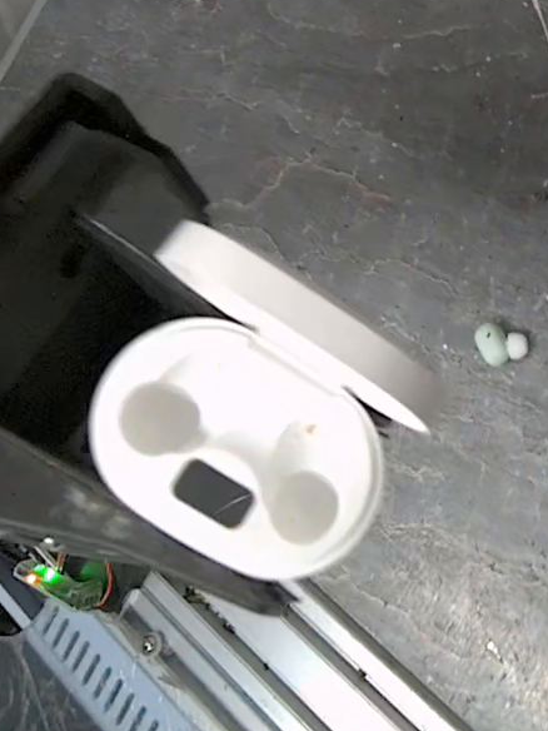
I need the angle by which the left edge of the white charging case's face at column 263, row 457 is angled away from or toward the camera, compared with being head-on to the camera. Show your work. Normal (right, down, forward): x=-0.09, y=-0.18, z=-0.98
Result: 6° away from the camera.
